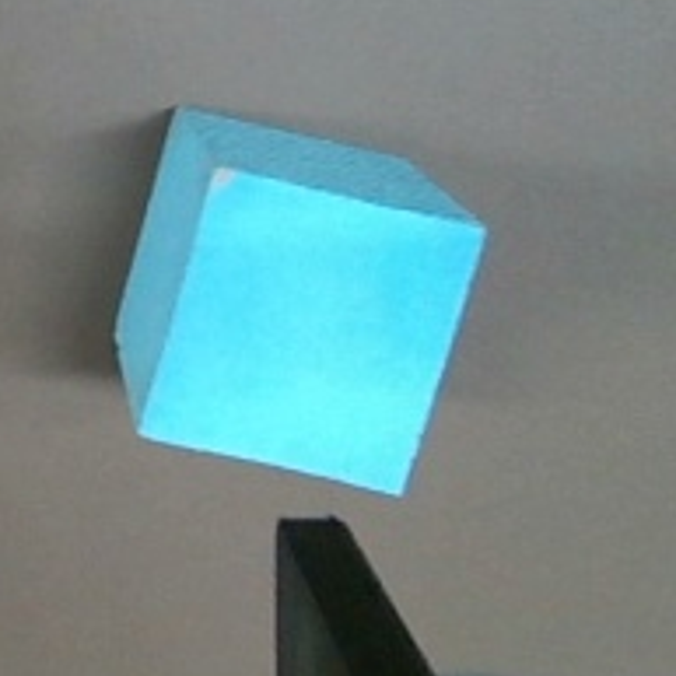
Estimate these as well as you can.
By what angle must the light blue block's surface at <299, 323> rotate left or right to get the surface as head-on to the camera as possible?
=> Turn it left by 12 degrees.
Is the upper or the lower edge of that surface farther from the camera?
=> Lower.
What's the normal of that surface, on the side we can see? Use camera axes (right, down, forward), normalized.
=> (0.21, 0.35, -0.91)
